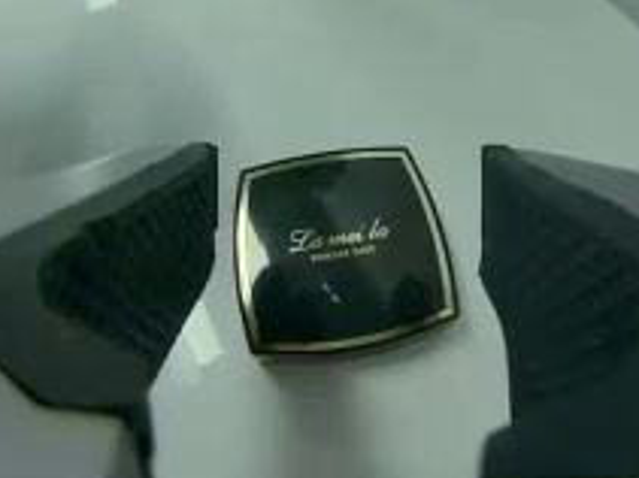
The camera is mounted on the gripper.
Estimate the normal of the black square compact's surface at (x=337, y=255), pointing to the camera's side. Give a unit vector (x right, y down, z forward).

(-0.04, -0.32, -0.95)

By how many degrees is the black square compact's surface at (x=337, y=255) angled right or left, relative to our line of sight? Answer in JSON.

{"direction": "left", "degrees": 1}

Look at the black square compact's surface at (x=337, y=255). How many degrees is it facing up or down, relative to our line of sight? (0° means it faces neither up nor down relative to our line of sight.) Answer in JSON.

{"direction": "up", "degrees": 17}

